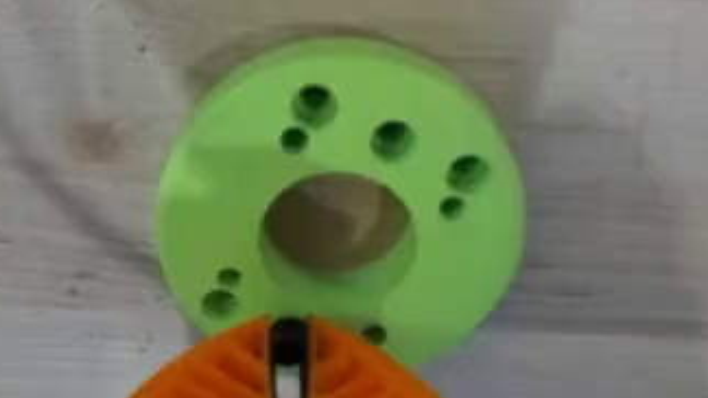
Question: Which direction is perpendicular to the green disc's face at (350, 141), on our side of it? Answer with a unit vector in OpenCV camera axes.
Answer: [0.02, 0.43, -0.90]

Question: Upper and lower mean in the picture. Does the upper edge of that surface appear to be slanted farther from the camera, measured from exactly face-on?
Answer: No

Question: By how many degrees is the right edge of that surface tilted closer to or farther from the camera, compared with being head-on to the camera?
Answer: Farther by 1 degree

